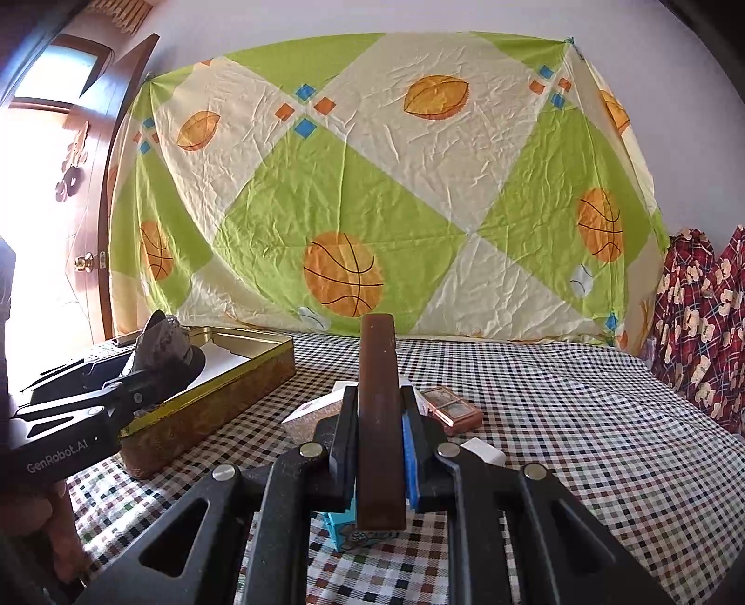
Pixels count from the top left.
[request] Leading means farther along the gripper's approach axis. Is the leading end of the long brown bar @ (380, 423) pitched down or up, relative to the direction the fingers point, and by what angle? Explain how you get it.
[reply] Ends: upper (376, 313); lower (384, 531)
Axis, lower to upper (right, down, forward): [-0.01, -0.62, 0.78]
Fingers: [0.01, -0.20, 0.98]
Result: Up by 27 deg
